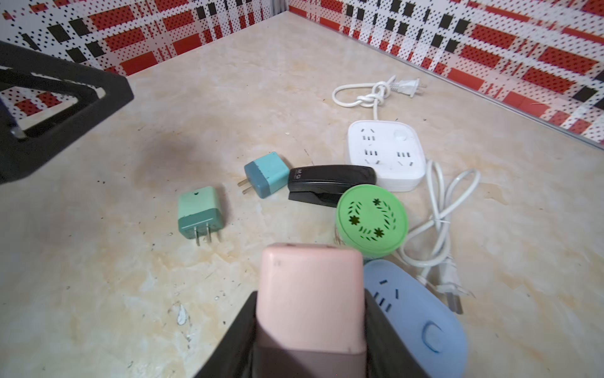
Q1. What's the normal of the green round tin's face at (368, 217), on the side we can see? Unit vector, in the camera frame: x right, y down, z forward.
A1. [0.02, -0.52, -0.86]

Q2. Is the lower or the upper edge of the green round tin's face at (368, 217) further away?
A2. The upper edge.

